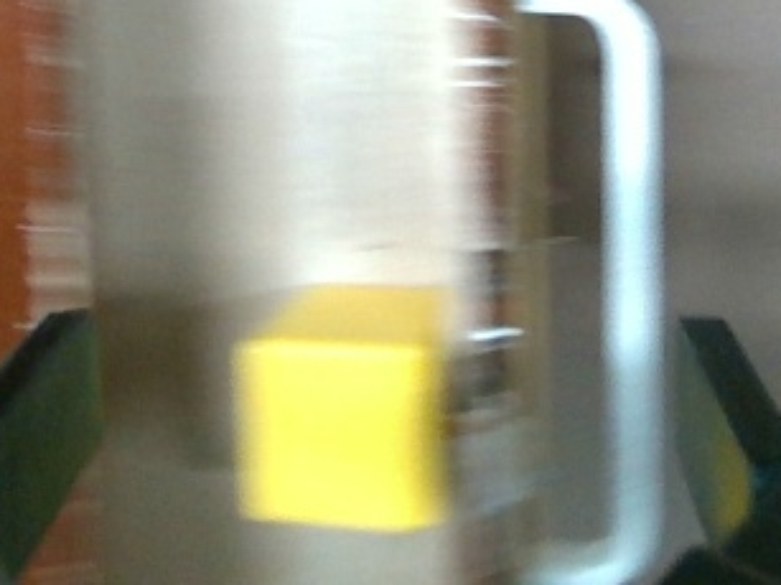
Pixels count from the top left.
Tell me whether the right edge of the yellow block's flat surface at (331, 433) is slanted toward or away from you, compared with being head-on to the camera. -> Toward me
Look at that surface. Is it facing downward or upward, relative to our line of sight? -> Downward
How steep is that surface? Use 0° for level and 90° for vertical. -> 2 degrees
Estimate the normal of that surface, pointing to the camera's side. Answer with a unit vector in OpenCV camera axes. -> (-0.31, 0.34, -0.89)
